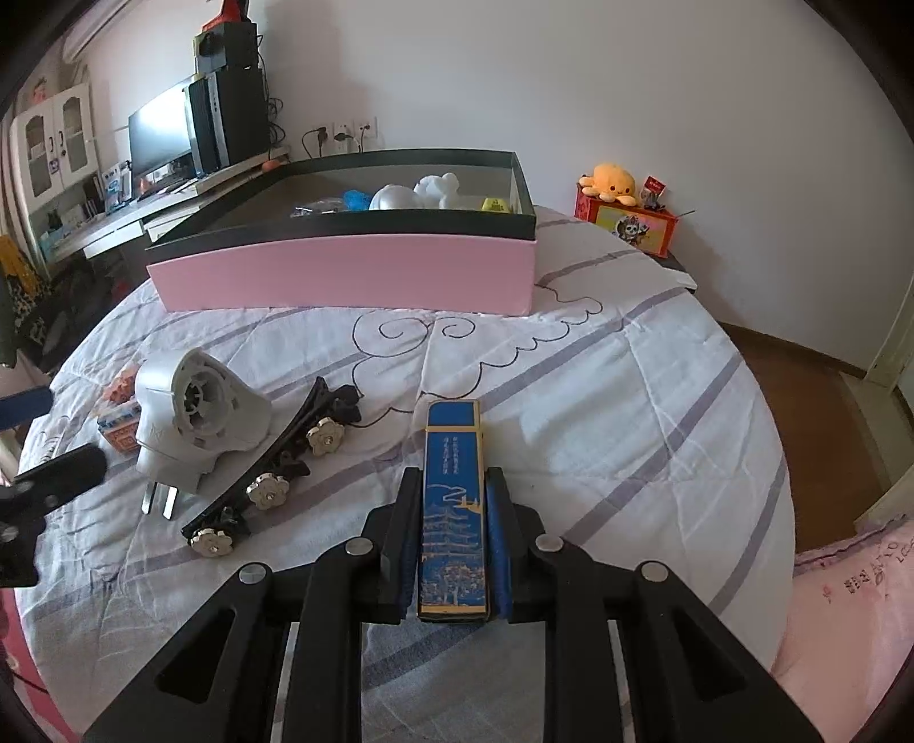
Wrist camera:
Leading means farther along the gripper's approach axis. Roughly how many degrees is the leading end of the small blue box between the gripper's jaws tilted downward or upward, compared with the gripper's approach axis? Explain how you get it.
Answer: Ends: upper (451, 400); lower (455, 621)
Axis, lower to upper (right, down, forward): x=-0.02, y=-0.61, z=0.79
Fingers: x=-0.02, y=-0.20, z=0.98
Result: Up by 26°
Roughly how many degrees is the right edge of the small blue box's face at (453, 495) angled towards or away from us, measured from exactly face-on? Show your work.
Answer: Normal (right, down, forward): x=0.02, y=-0.80, z=-0.60
Result: Away by 1°
